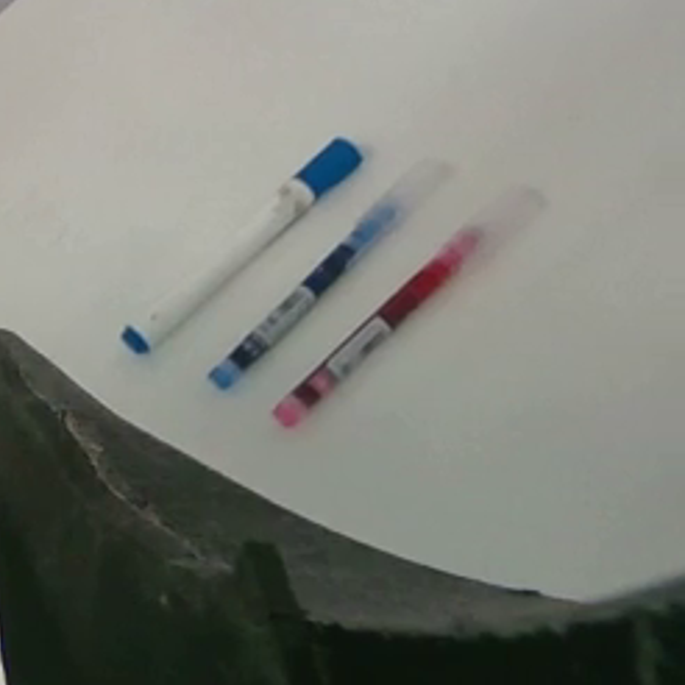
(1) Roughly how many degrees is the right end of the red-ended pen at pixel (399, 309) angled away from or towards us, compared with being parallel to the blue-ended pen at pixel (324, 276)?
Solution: 1 degree towards us.
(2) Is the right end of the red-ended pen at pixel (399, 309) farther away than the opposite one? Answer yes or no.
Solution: Yes.
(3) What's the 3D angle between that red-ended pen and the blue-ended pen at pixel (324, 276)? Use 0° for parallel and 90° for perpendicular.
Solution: 2 degrees.
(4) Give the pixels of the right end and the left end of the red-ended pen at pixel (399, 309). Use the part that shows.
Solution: (529, 186) and (279, 422)
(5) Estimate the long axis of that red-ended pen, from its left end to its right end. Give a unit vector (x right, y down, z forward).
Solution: [0.64, -0.66, 0.39]
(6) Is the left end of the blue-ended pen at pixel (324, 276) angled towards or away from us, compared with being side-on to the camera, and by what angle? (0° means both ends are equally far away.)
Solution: 26 degrees towards us.
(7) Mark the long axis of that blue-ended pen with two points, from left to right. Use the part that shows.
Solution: (215, 383) and (440, 161)
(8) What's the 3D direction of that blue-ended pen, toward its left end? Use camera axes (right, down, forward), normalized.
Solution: [-0.61, 0.67, -0.41]
